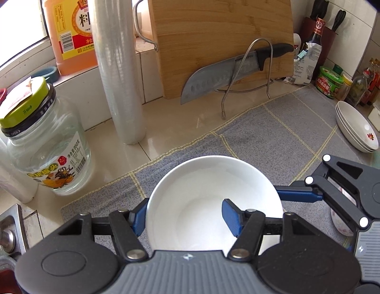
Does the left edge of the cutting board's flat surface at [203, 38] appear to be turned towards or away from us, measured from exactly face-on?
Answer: Towards us.
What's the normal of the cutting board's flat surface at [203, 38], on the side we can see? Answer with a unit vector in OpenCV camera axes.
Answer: (0.49, 0.42, -0.77)
